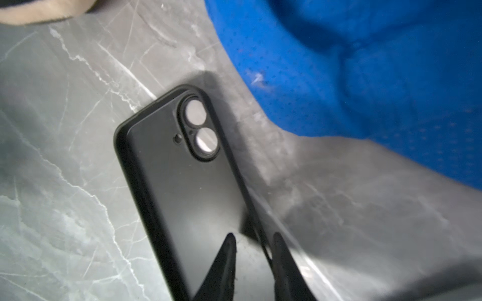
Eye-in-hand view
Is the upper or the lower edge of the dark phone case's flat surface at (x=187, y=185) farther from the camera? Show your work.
Normal (right, down, forward): [-0.25, 0.09, -0.96]
Result: lower
